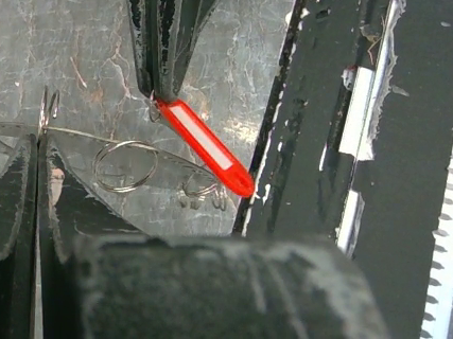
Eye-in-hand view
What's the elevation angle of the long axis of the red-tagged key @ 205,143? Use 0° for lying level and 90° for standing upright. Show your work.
Ends: lower 253,194; upper 161,96
Axis, upper to lower (right, down, forward): (0.66, 0.75, 0.04)
Up: (0.07, -0.15, -0.99)
Result: 6°

